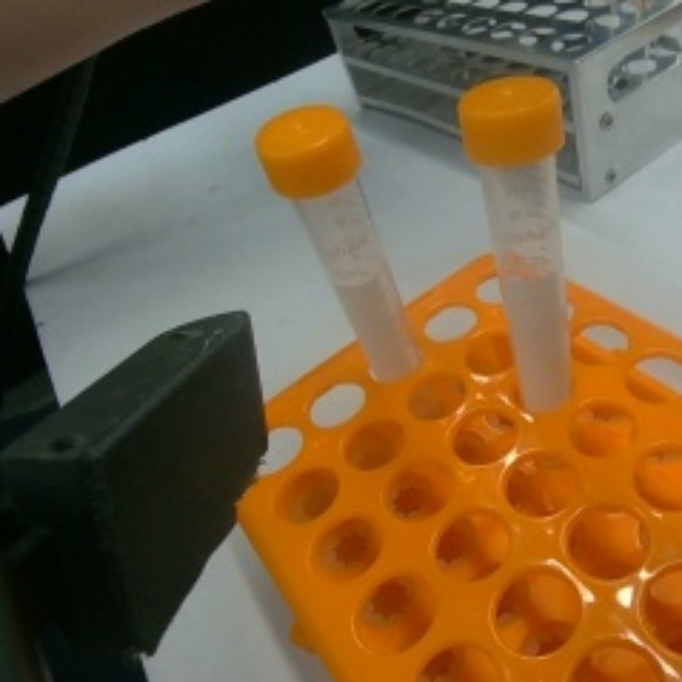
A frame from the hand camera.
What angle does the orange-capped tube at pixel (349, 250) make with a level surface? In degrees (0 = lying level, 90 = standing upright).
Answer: 82°.
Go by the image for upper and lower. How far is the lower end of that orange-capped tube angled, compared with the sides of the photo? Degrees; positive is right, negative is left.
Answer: 23
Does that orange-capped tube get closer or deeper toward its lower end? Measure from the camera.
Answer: Deeper.
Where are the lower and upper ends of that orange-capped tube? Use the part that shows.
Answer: (404, 376) and (290, 111)
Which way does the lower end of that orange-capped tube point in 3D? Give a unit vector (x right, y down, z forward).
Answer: x=0.32, y=0.62, z=0.72
